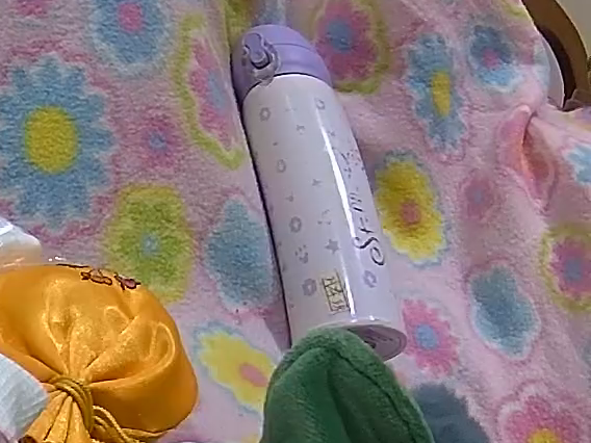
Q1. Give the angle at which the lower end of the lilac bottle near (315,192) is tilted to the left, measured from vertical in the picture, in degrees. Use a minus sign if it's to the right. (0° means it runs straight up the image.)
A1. -15

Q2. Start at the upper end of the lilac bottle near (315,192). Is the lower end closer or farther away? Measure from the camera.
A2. closer

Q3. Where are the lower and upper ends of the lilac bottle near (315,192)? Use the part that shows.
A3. (351,363) and (260,25)

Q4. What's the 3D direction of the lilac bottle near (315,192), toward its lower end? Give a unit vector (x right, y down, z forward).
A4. [0.16, 0.87, -0.47]

